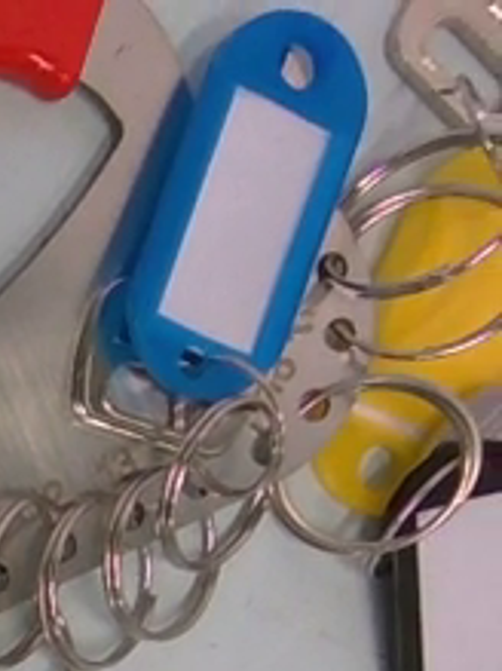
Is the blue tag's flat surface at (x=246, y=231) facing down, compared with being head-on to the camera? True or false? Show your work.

Normal (right, down, forward): [0.58, -0.19, -0.79]
Result: false

